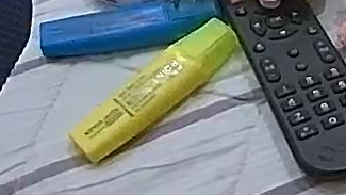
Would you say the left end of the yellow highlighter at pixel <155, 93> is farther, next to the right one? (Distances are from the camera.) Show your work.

Ends: left <79, 156>; right <231, 27>
Axis, right to left (right, down, forward): [-0.72, 0.66, -0.21]
Result: no

